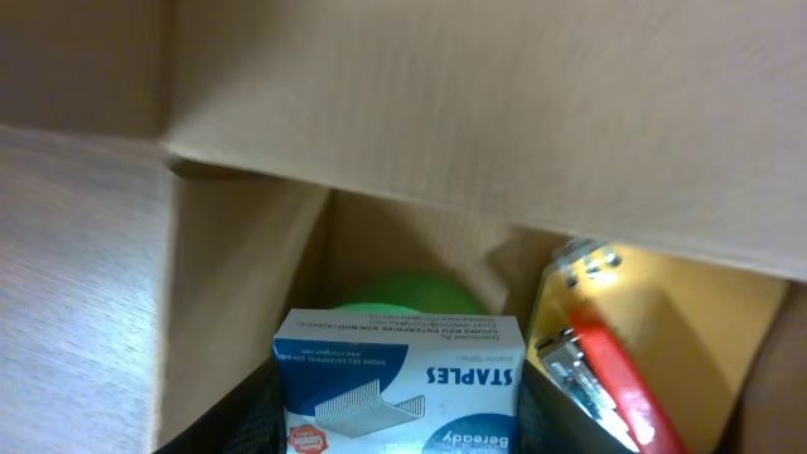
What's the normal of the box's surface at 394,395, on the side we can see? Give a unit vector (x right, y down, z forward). (-0.04, 0.22, -0.97)
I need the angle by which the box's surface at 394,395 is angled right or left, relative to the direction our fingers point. Left by 3 deg
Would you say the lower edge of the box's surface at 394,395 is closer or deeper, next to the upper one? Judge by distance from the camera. Deeper
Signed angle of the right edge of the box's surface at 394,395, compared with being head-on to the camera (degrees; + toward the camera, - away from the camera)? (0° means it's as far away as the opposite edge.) 5
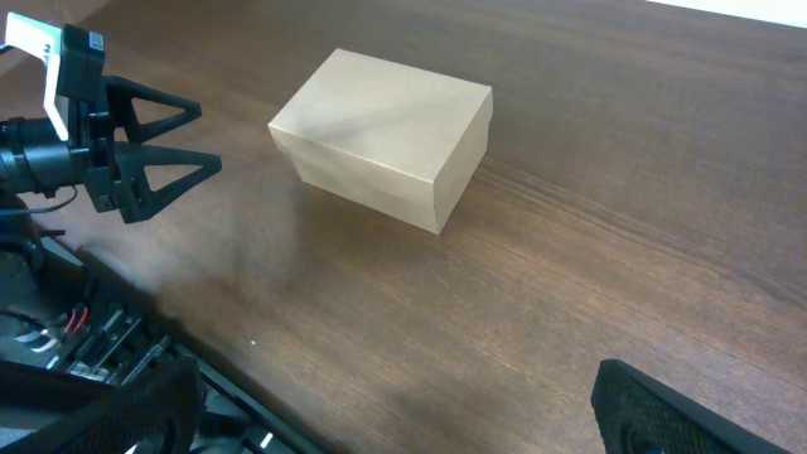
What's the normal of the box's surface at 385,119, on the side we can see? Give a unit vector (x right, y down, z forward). (-0.13, -0.51, -0.85)
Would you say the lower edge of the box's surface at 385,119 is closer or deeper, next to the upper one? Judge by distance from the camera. Closer
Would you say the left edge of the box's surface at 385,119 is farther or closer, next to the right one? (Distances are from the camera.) Farther
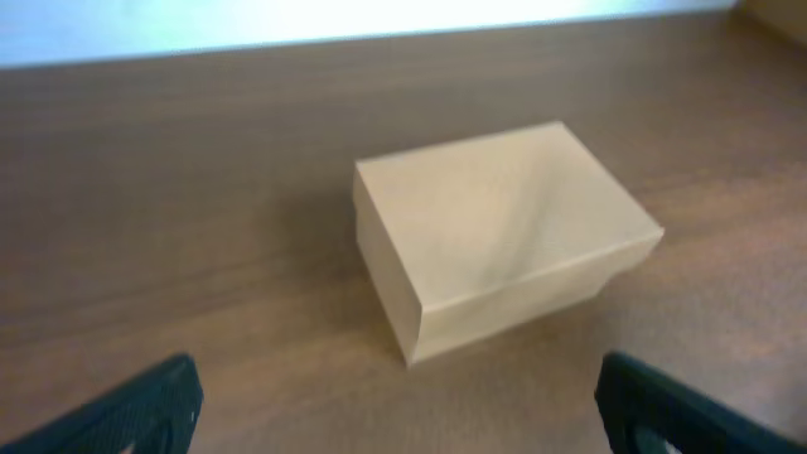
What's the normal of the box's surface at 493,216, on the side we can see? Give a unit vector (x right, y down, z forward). (0.09, -0.61, -0.78)
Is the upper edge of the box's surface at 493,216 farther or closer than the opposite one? Farther
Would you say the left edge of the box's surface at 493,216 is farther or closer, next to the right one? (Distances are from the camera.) Closer
